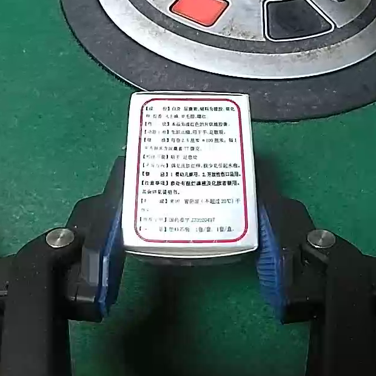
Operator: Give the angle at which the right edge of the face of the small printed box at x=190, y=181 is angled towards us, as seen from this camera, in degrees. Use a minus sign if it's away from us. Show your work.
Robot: Normal (right, down, forward): [0.02, -0.28, -0.96]
Result: -2
